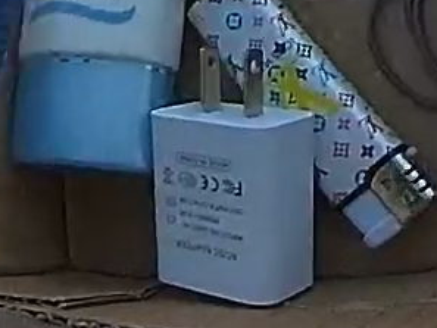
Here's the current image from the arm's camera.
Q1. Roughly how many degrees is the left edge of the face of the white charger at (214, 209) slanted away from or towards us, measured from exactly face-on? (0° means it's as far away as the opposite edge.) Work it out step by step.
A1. Normal (right, down, forward): (-0.61, 0.18, -0.77)
Result: 39° away from us

